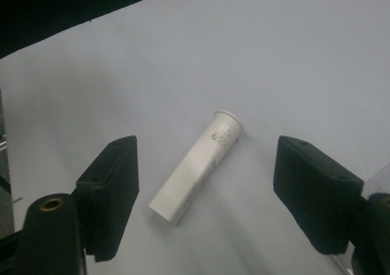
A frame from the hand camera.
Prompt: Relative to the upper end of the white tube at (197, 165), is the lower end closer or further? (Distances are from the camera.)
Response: Closer

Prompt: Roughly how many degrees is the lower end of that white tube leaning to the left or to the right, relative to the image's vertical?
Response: To the left by 36°

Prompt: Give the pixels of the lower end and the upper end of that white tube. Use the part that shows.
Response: (160, 216) and (234, 115)

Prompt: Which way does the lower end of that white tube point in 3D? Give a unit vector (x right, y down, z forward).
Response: (-0.57, 0.74, -0.36)

